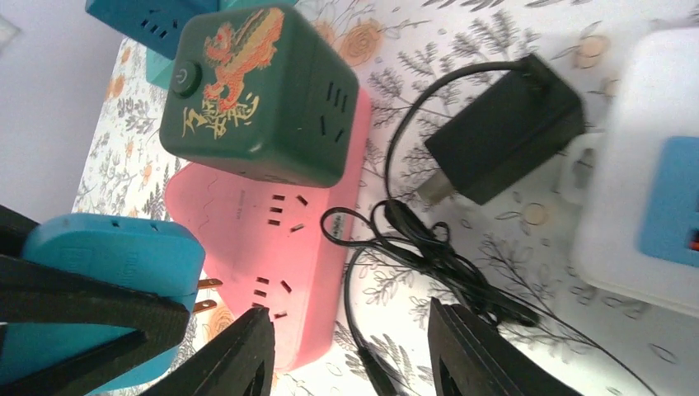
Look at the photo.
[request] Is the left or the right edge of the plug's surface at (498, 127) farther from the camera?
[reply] The left edge
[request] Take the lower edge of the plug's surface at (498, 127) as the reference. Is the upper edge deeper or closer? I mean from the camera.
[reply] Deeper
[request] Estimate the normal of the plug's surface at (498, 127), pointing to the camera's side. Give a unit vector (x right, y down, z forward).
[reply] [-0.54, -0.16, -0.82]
